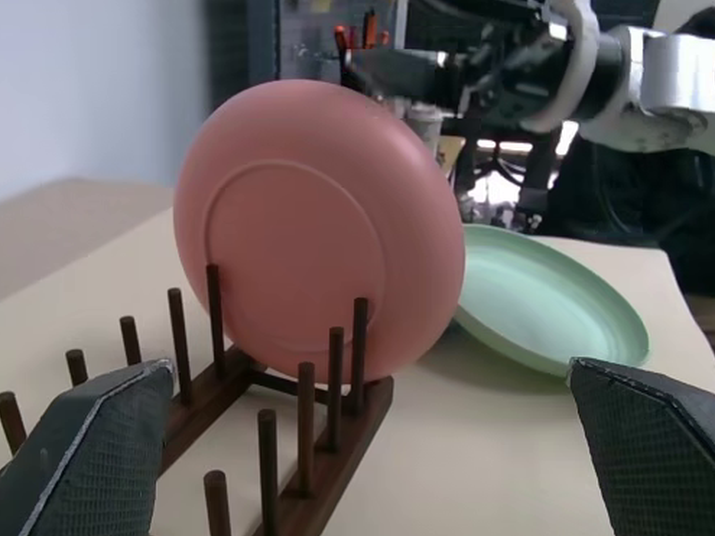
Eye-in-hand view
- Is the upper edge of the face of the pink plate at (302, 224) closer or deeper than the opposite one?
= closer
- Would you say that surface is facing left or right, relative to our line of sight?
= left
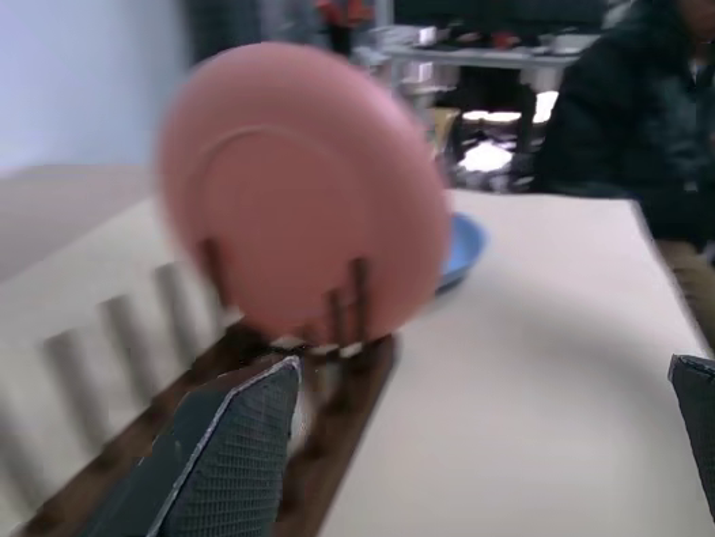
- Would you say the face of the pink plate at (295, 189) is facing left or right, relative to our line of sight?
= left
